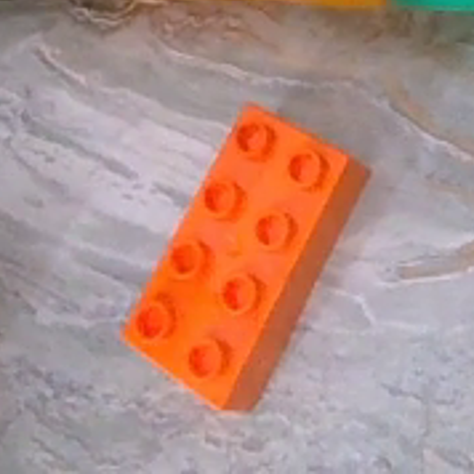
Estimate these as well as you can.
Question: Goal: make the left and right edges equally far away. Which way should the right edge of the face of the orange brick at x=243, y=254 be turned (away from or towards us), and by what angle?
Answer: turn it 19° away from us

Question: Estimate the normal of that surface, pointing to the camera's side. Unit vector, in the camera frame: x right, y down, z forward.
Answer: x=-0.34, y=-0.14, z=-0.93

